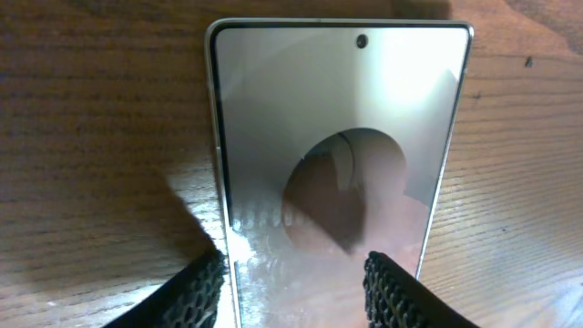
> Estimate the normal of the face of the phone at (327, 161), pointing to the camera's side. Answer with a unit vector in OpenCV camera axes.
x=0.31, y=0.41, z=-0.86
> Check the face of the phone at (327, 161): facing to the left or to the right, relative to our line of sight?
Right.
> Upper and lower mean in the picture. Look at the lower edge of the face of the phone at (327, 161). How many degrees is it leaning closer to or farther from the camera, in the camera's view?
Farther by 26°.
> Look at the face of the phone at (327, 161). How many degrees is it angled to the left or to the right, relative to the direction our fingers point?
Right by 18°.
